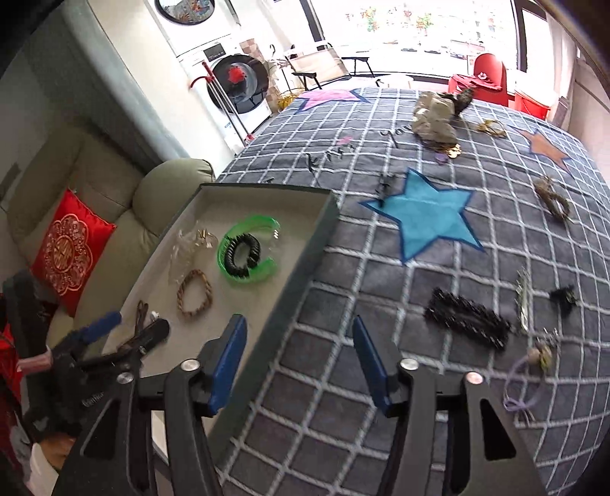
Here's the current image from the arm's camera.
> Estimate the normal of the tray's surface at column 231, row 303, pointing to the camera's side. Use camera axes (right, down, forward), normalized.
(-0.27, -0.55, -0.79)
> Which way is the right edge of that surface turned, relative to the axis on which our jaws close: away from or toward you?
toward
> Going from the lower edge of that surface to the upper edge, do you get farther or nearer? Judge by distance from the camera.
farther
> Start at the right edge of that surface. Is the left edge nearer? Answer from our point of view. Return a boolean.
false
